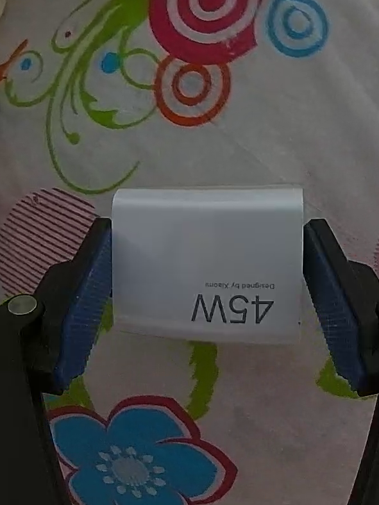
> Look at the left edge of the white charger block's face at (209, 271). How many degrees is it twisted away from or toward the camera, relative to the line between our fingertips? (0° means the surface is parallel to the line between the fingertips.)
11° away from the camera
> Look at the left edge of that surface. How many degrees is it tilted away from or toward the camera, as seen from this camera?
11° away from the camera
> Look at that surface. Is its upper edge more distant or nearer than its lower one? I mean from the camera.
nearer
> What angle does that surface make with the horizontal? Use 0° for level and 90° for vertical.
4°
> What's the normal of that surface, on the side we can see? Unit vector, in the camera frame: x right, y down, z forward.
[-0.25, 0.11, -0.96]
